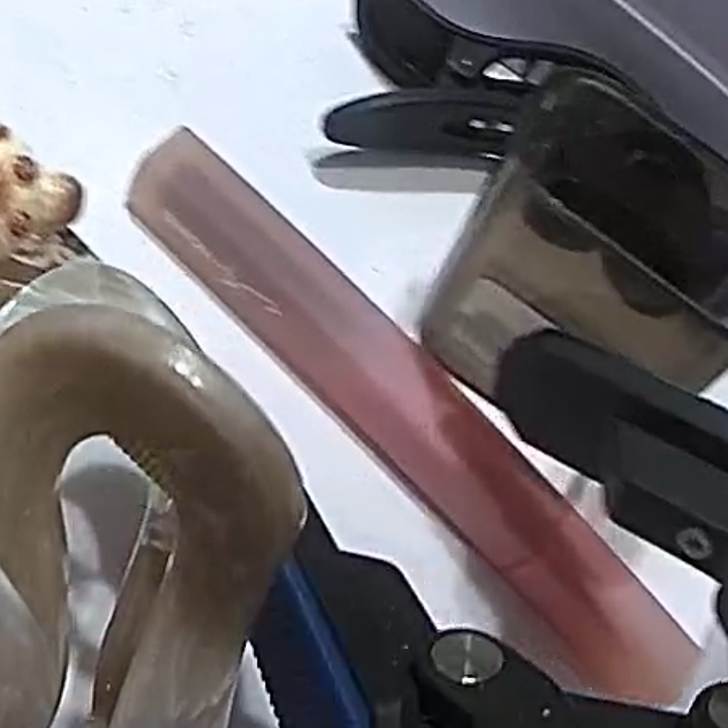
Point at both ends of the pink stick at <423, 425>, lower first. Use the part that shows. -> <685, 699> and <144, 158>
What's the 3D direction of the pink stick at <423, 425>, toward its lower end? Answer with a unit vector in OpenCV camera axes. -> (0.72, 0.69, 0.04)
